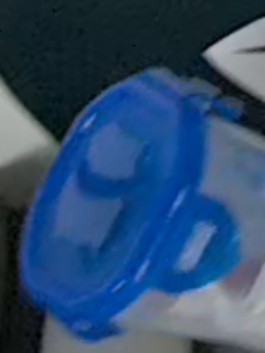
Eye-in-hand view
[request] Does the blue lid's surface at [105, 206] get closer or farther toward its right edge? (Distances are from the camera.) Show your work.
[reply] Normal (right, down, forward): x=-0.83, y=-0.26, z=-0.48
Result: closer
